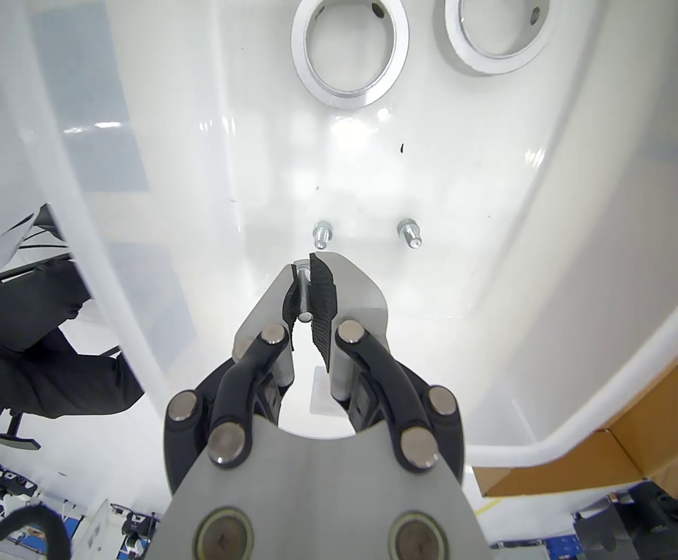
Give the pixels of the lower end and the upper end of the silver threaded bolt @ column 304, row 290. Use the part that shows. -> column 306, row 322 and column 302, row 259
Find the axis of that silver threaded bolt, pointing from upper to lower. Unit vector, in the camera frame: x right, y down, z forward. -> [0.09, 0.97, -0.21]
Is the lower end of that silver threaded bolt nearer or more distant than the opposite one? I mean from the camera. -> nearer
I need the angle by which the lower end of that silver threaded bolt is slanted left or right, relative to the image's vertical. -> right by 4°
